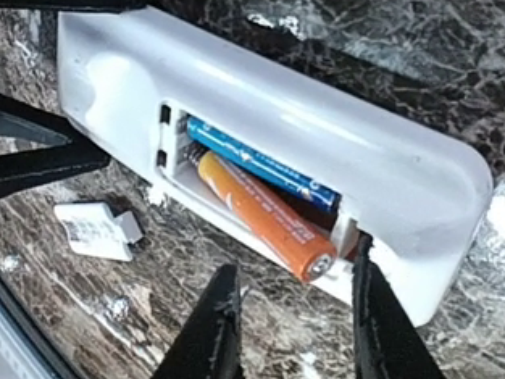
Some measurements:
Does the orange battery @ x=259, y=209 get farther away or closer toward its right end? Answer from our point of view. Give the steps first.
Ends: right x=328, y=268; left x=192, y=147
Axis, left to right (right, down, forward): [0.68, 0.62, -0.39]
Result: closer
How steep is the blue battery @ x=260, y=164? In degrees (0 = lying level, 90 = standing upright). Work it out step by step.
Ends: right x=337, y=204; left x=184, y=122
Axis, left to right (right, down, forward): [0.81, 0.45, -0.38]
Up: [-0.59, 0.42, -0.69]
Result: 1 degree
